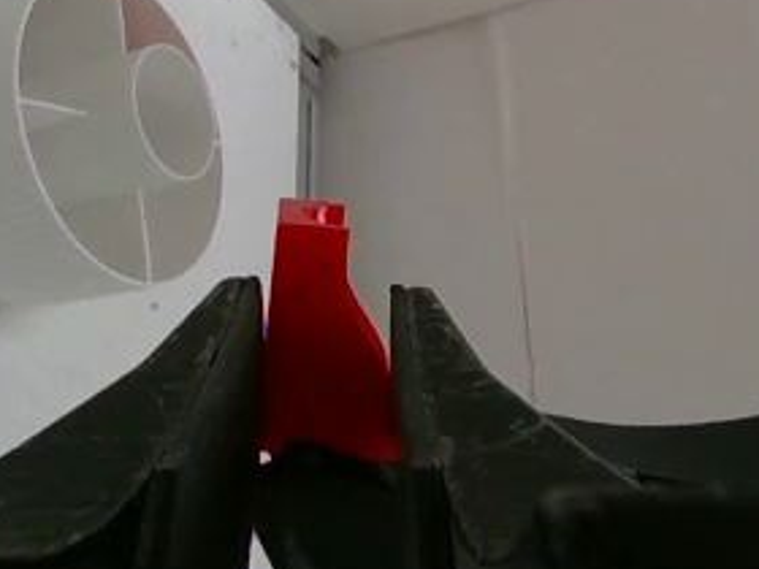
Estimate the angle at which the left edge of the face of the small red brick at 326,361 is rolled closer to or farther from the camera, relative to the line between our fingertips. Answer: 5° closer to the camera
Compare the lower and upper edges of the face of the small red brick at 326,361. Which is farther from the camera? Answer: the lower edge
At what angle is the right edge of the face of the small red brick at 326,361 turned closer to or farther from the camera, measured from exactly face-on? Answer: 3° farther from the camera
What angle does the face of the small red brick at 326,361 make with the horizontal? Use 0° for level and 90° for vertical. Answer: 62°
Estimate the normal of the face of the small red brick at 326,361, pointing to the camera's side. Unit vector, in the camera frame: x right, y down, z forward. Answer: [0.10, 0.07, -0.99]
